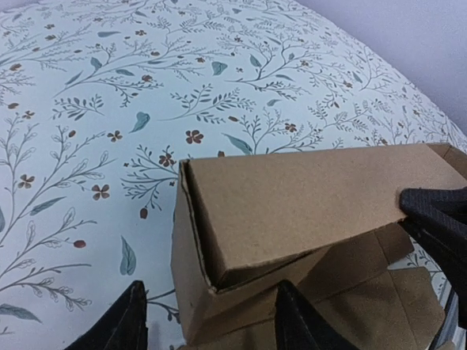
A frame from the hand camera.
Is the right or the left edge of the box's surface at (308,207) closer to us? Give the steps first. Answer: Normal (right, down, forward): (0.19, -0.71, -0.67)
Result: Left
